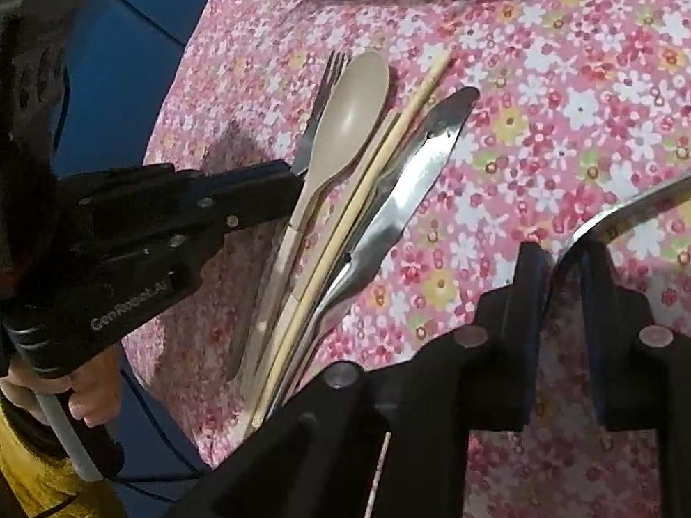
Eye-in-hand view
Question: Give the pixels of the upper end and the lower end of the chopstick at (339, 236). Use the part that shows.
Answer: (450, 51) and (254, 430)

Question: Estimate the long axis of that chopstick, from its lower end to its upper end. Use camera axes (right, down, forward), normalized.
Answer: (0.47, -0.85, -0.24)

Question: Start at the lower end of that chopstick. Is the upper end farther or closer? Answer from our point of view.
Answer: Closer.

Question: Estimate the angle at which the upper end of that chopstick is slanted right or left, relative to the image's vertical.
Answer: Right by 27 deg.

